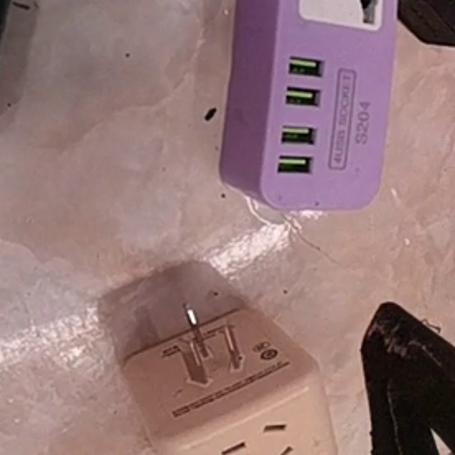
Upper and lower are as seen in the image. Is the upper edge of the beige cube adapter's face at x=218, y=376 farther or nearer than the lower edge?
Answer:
farther
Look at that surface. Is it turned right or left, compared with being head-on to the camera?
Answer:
left
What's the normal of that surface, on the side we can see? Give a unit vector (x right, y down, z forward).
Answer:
(-0.27, -0.86, -0.43)
